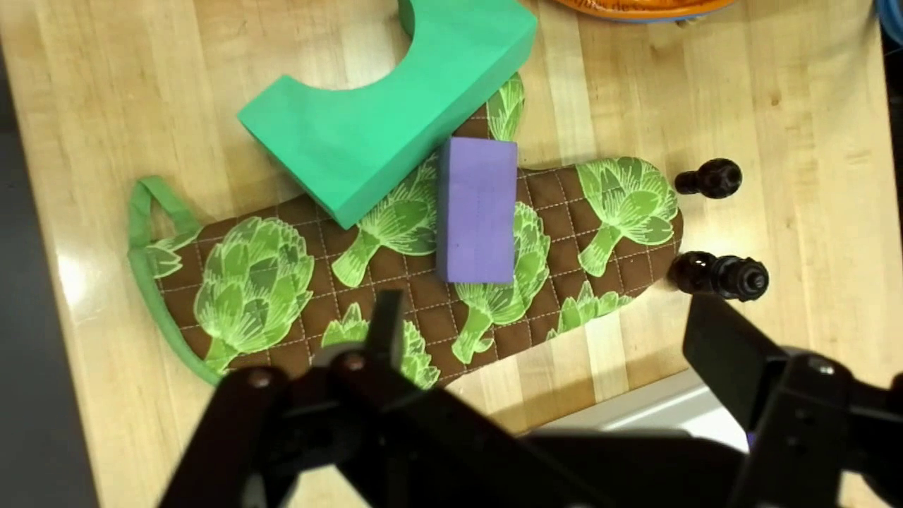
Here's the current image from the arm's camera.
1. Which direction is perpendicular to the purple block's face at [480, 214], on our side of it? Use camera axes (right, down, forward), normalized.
[0.17, 0.05, -0.98]
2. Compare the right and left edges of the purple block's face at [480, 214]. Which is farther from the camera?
Right
